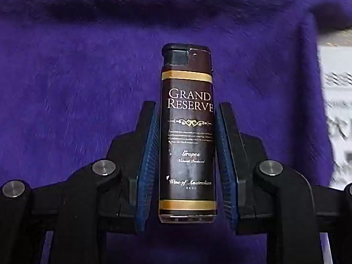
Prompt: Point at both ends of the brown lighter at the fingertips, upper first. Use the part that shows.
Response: (190,44) and (184,224)

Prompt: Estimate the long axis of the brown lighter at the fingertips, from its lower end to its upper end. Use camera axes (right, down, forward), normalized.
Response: (0.05, -0.98, 0.21)

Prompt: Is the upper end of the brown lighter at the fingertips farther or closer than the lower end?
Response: Farther

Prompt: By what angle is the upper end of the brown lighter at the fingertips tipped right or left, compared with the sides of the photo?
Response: 2° right

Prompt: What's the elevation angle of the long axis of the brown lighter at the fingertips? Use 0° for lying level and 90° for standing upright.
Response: 7°

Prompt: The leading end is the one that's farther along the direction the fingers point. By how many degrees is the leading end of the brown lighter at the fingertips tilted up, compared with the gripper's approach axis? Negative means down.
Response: 44

